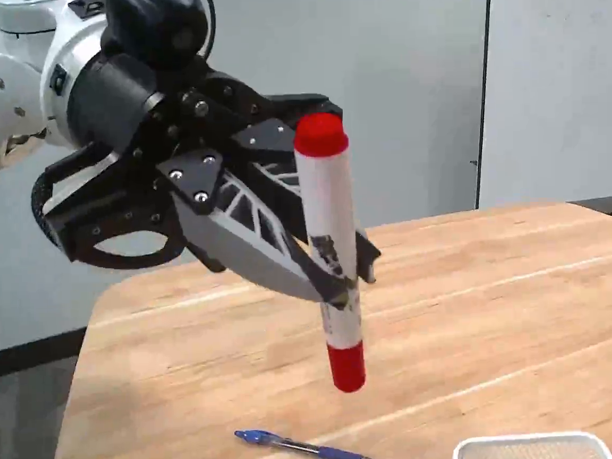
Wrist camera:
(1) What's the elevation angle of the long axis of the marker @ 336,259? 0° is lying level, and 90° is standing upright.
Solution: 75°
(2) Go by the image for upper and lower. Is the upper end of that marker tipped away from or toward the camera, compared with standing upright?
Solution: toward
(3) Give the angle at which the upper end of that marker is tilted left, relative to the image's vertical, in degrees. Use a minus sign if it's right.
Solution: 7
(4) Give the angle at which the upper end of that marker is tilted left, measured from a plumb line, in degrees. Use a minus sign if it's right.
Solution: 2
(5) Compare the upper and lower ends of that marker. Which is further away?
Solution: lower
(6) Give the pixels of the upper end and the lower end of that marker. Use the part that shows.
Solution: 320,113 and 353,391
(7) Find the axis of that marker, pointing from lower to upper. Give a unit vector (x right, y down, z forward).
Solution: (-0.12, -0.82, -0.56)
